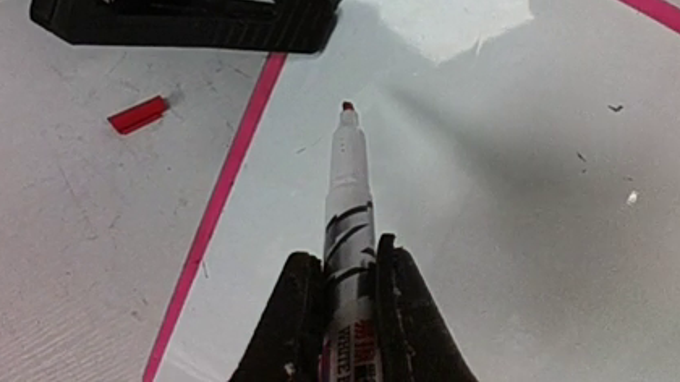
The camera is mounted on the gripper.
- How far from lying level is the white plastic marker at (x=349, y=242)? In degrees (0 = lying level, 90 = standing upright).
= 25°
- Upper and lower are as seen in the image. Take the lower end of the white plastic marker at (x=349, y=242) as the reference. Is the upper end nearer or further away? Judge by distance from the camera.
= further away
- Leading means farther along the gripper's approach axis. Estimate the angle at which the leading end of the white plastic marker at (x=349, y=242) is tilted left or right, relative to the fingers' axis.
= 0°
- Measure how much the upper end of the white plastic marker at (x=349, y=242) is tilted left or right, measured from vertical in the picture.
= 0°
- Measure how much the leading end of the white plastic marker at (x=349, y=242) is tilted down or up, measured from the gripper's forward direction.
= 5° down
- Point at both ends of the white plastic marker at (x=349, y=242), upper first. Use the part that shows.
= (x=348, y=102) and (x=349, y=381)
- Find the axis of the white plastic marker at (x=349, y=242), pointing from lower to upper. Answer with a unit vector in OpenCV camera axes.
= x=0.01, y=-0.67, z=0.75
